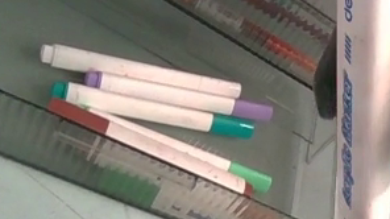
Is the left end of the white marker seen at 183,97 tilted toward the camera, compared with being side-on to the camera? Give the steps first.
Ends: left 84,78; right 272,114
Axis, right to left (right, down, forward): (-0.91, -0.15, -0.39)
Result: Yes.
